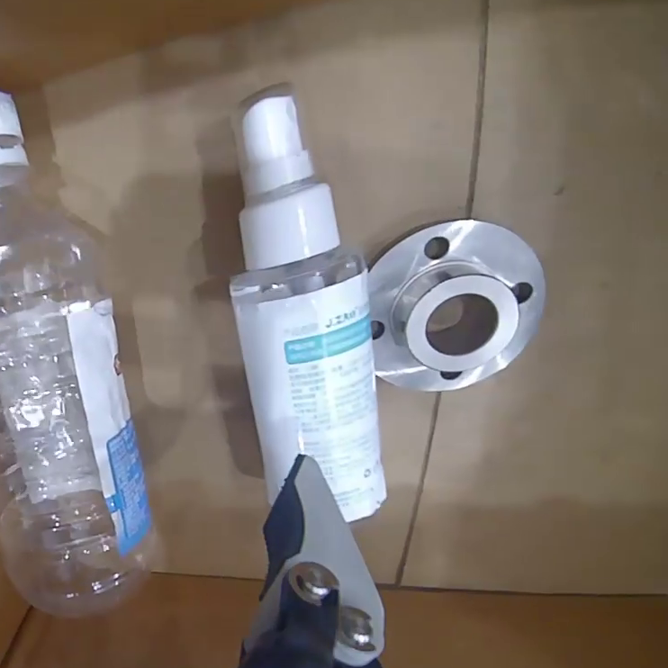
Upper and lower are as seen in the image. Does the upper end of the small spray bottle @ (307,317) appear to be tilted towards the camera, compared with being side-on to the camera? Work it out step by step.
Ends: upper (249,97); lower (353,521)
Axis, lower to upper (right, down, forward): (-0.24, -0.95, -0.19)
Result: yes
